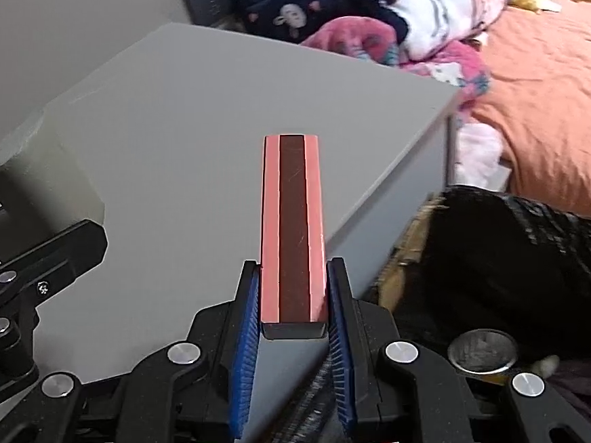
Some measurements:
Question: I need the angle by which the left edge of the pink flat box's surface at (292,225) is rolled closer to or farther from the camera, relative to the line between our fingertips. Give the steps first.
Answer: Normal (right, down, forward): x=0.00, y=-0.49, z=-0.87
Line between the fingertips: x=1.00, y=0.00, z=0.01
Result: 0 degrees

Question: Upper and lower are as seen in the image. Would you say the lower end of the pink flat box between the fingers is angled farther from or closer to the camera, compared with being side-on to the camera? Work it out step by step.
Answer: Ends: lower (289,339); upper (292,134)
Axis, upper to lower (right, down, forward): x=-0.01, y=0.87, z=-0.49
Result: Closer to the camera

